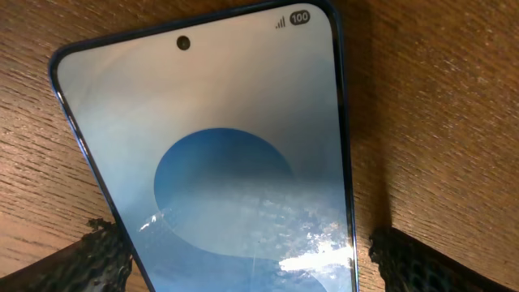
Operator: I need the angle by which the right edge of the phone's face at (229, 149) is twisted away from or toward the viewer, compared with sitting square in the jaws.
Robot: 1 deg away from the viewer
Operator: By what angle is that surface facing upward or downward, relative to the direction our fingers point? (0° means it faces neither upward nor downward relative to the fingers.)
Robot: 6 deg upward
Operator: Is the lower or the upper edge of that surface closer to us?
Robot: The upper edge
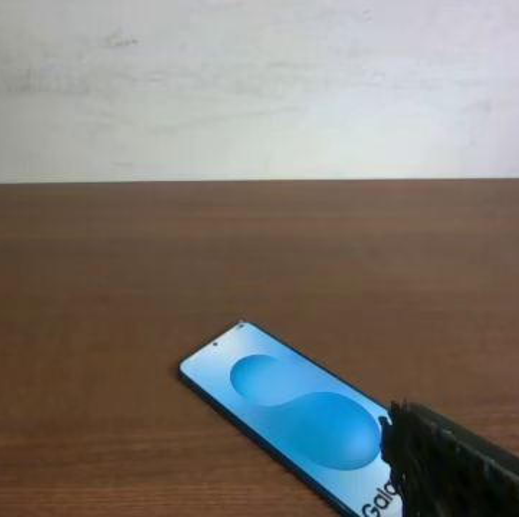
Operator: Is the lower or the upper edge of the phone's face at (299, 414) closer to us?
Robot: The lower edge
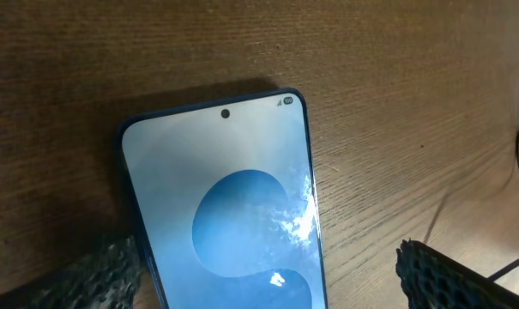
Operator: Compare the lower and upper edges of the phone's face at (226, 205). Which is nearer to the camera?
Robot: The upper edge
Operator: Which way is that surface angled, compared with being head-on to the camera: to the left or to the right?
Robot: To the right
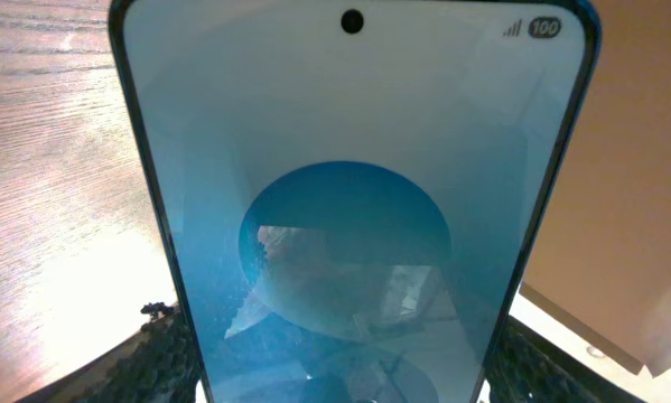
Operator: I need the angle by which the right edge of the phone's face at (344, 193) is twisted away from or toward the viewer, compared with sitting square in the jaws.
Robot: 1 deg toward the viewer
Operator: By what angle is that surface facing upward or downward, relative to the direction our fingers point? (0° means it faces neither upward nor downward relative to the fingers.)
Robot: 1 deg downward
